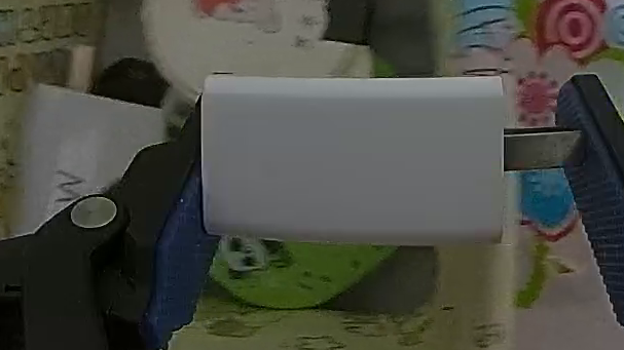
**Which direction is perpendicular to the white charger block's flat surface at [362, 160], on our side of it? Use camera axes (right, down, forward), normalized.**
x=-0.16, y=0.10, z=-0.98

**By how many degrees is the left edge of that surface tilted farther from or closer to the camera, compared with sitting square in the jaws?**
1° farther

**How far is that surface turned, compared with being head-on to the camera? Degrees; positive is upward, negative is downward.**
-4

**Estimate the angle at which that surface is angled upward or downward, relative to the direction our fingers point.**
32° up

